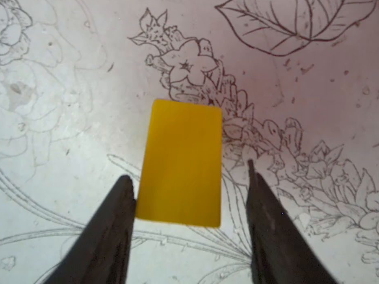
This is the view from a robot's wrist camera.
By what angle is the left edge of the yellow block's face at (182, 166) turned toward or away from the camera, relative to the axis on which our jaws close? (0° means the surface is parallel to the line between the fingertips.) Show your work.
Normal (right, down, forward): (0.07, -0.16, -0.99)
Line between the fingertips: (1.00, 0.01, 0.00)
Result: toward by 4 degrees
